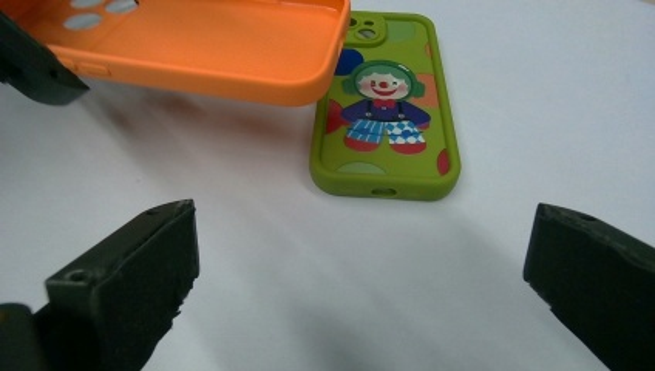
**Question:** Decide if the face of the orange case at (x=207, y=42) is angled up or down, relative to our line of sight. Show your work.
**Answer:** Normal (right, down, forward): [-0.02, -0.57, -0.82]
Result: Up

